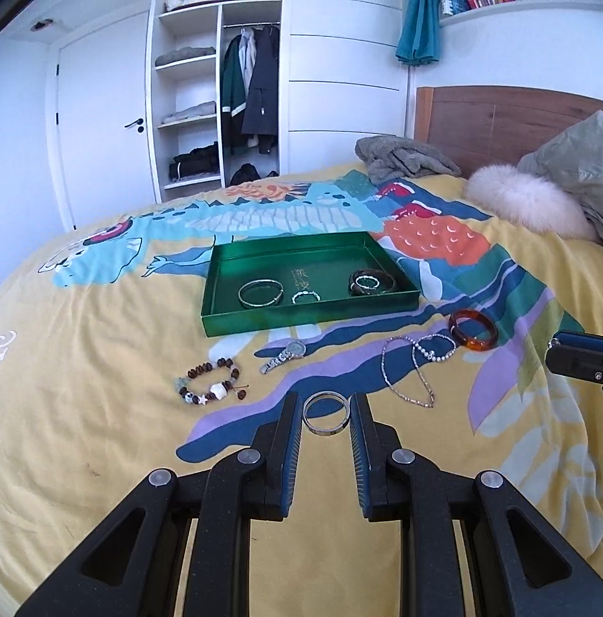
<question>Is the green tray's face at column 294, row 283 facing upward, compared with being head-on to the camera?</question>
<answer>yes</answer>
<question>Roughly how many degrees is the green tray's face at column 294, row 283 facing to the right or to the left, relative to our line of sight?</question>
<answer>to the left by 4 degrees</answer>
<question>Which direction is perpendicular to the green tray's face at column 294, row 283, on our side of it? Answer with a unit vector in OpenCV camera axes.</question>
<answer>x=-0.03, y=-0.81, z=-0.59</answer>
